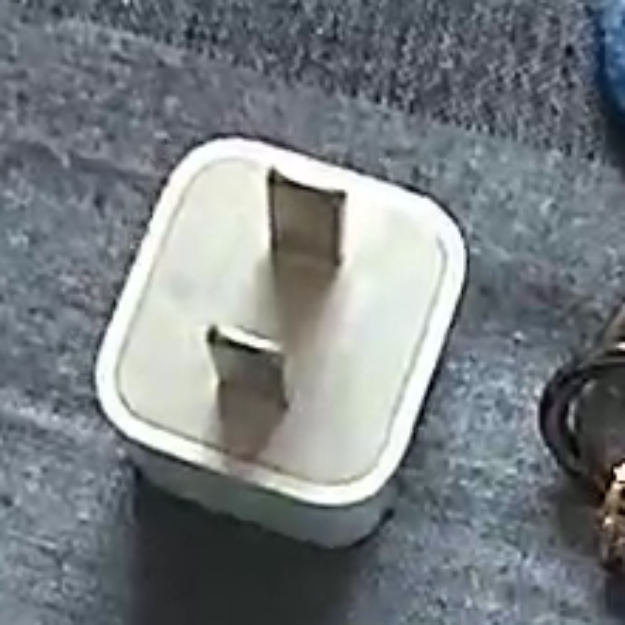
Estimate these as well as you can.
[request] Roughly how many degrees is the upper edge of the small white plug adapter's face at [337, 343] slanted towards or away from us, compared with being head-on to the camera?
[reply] Away from us by 13°
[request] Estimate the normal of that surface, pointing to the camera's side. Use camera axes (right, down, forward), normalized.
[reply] x=0.01, y=-0.24, z=-0.97
